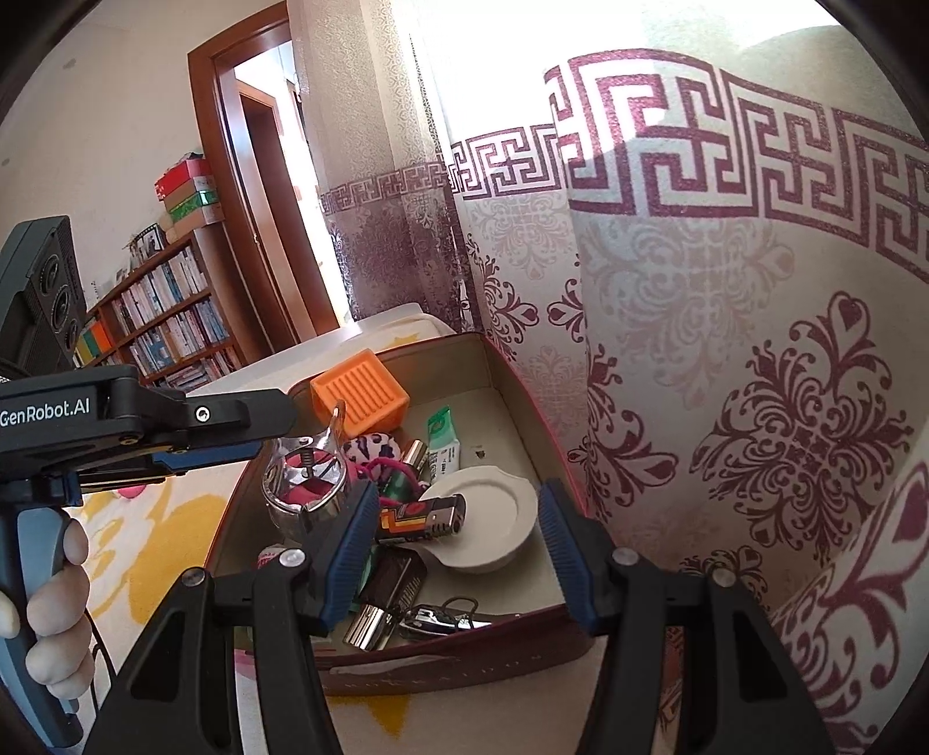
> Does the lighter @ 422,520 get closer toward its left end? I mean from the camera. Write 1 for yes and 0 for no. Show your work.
Ends: left 376,526; right 468,513
Axis, right to left (right, down, forward): [-0.91, 0.29, 0.30]
Result: 0
